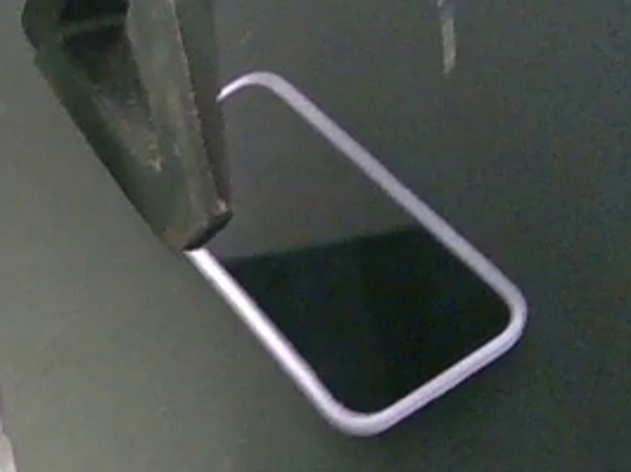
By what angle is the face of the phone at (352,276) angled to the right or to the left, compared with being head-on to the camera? left by 1 degree
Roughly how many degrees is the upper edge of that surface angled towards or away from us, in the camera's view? away by 29 degrees
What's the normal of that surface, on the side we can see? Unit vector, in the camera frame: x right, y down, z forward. [-0.05, -0.52, -0.85]
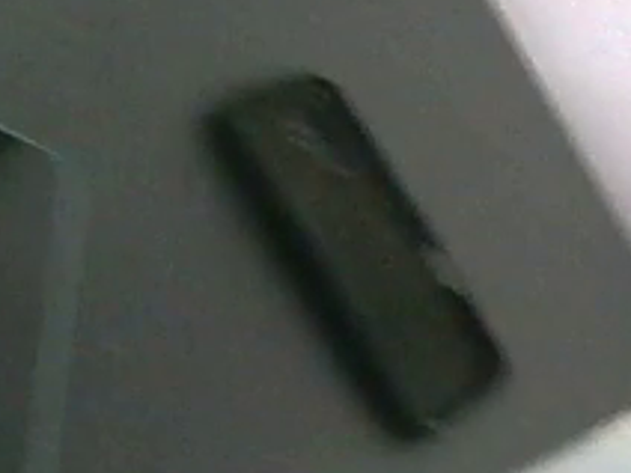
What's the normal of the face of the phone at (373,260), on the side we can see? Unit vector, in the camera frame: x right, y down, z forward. [0.65, -0.48, -0.59]
